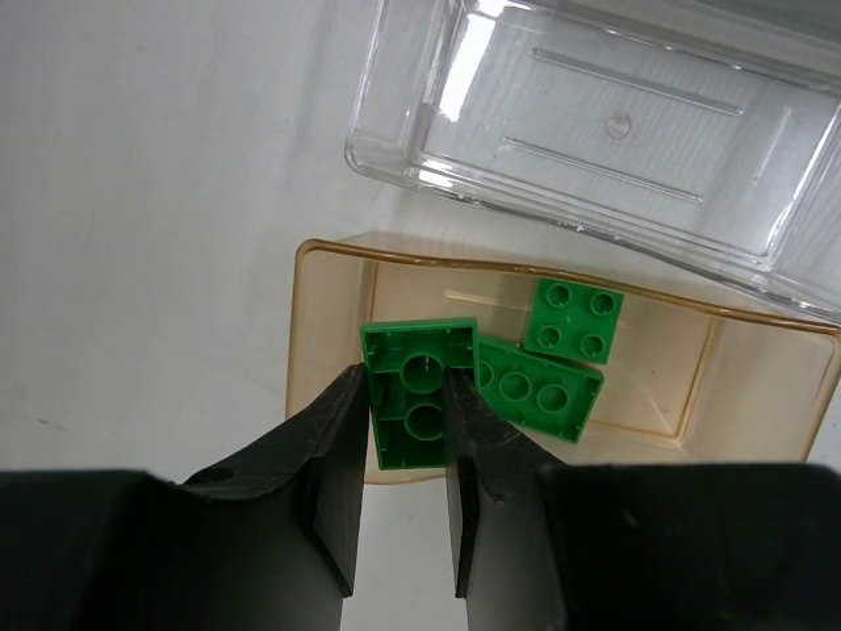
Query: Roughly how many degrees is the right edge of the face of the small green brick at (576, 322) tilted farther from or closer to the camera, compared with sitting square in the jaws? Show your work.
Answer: Normal (right, down, forward): [-0.20, 0.28, -0.94]
Line between the fingertips: [1.00, -0.01, -0.01]
Result: 11 degrees closer
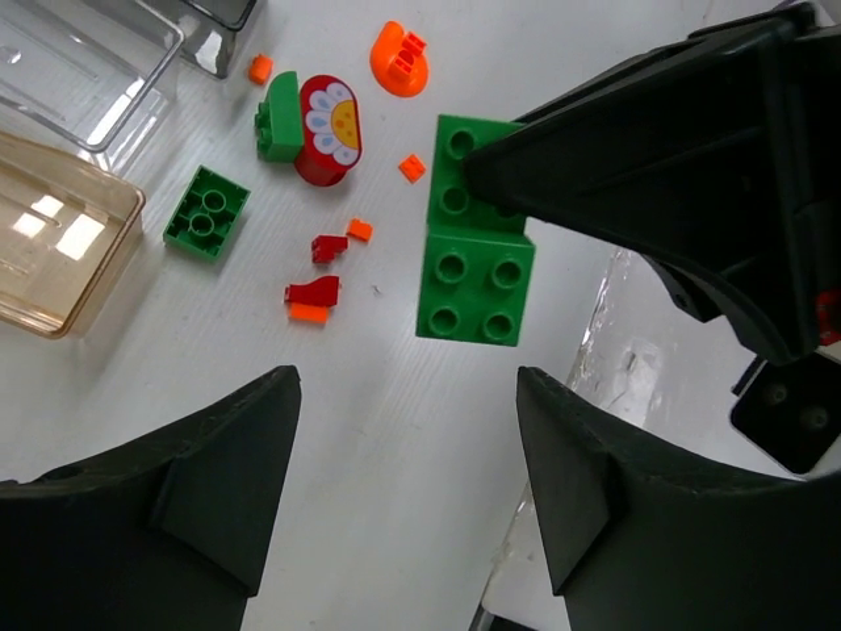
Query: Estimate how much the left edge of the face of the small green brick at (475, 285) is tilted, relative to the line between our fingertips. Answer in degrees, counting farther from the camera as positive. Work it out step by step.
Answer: Normal (right, down, forward): [0.01, 0.30, -0.95]
Line between the fingertips: [1.00, -0.01, -0.01]
Result: -1
